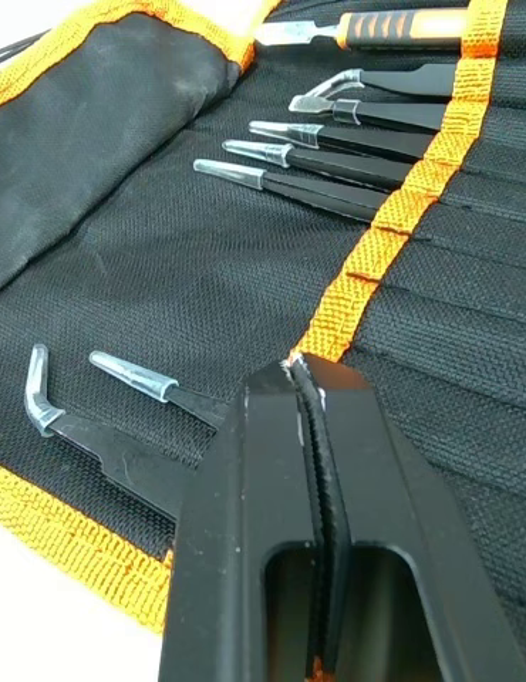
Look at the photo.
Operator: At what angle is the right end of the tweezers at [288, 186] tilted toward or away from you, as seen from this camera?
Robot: toward me by 29 degrees
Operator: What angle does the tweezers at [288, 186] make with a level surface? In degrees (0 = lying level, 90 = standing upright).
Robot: 3 degrees
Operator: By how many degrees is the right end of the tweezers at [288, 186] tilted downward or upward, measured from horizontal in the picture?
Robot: downward by 14 degrees
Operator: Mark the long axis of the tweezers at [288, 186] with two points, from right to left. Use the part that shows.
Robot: [382, 210] and [194, 163]
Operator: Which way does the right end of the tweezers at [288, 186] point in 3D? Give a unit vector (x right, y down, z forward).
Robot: [0.83, 0.34, -0.43]
